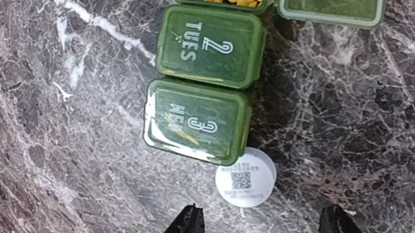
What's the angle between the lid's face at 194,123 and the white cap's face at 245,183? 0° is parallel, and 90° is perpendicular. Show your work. Normal (right, down, forward): [-0.31, 0.13, -0.94]
Other normal: [-0.29, 0.11, -0.95]
Result: 2°.
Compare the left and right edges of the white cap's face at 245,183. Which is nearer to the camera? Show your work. Normal (right, down, forward): [-0.29, 0.11, -0.95]
Result: Right.
